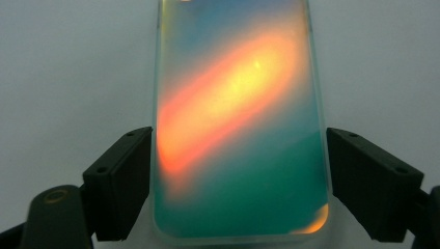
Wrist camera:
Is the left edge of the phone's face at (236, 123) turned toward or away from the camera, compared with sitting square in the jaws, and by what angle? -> away from the camera by 1°
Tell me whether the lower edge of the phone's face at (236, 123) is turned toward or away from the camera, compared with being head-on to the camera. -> toward the camera
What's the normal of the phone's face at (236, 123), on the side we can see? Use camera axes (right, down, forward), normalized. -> x=-0.01, y=-0.20, z=-0.98
